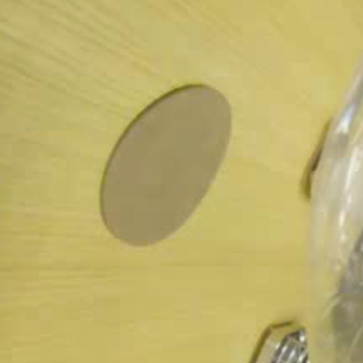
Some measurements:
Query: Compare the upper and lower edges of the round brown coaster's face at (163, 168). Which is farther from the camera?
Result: The lower edge
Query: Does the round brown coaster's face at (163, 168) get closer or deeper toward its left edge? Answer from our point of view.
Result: Closer
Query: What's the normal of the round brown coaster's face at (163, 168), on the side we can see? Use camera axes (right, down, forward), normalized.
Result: x=0.68, y=0.35, z=-0.64
